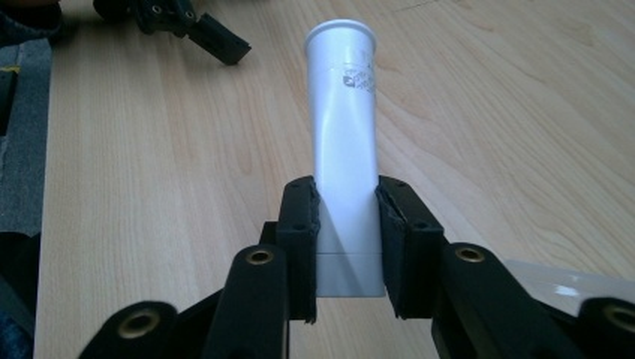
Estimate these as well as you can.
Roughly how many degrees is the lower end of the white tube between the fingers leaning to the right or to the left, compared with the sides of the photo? right by 3°
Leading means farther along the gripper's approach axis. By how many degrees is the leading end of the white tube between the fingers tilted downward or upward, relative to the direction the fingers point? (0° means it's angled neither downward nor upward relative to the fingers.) up by 64°
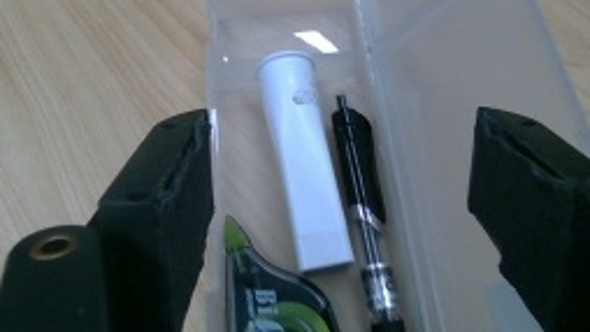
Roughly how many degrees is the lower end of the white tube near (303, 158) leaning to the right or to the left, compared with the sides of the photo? right by 12°
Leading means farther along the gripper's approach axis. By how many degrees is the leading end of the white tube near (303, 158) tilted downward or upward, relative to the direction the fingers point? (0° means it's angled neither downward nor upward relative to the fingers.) up by 45°
